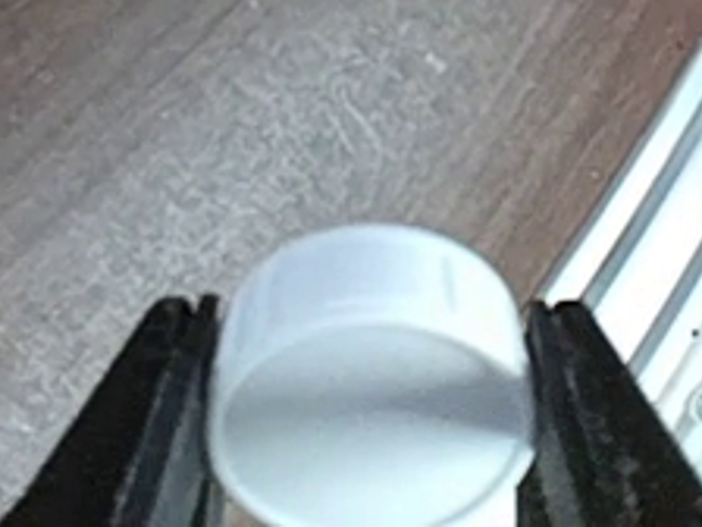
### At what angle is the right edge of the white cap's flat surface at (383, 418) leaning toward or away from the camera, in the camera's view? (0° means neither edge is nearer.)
Away by 4 deg.

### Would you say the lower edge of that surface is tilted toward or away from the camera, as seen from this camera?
Away.

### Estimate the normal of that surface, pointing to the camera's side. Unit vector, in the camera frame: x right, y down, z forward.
x=0.03, y=0.54, z=-0.84

